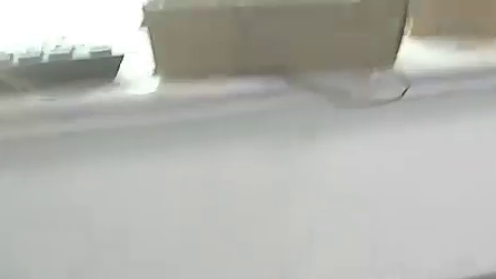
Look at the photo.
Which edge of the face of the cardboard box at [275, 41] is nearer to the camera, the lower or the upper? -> upper
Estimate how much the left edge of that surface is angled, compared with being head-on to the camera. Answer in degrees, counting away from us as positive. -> -4
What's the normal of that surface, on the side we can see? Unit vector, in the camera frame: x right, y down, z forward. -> x=0.02, y=0.60, z=-0.80
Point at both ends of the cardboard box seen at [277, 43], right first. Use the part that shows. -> [405, 39] and [148, 47]
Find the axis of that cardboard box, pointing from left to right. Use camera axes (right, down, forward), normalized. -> x=1.00, y=-0.06, z=-0.02
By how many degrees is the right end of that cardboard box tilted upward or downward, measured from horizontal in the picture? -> 2° up
